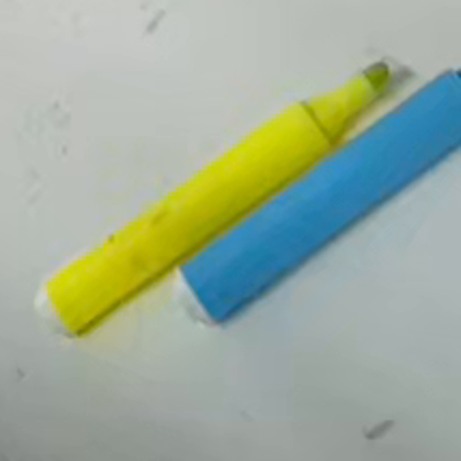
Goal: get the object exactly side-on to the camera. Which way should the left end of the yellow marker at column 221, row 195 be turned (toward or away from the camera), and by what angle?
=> turn it toward the camera by 5°
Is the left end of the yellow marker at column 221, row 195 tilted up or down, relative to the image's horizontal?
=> down
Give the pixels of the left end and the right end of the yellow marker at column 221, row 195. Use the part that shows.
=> column 50, row 319 and column 393, row 70
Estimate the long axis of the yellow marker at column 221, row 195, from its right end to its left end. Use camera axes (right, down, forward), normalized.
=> x=-0.82, y=0.56, z=0.10
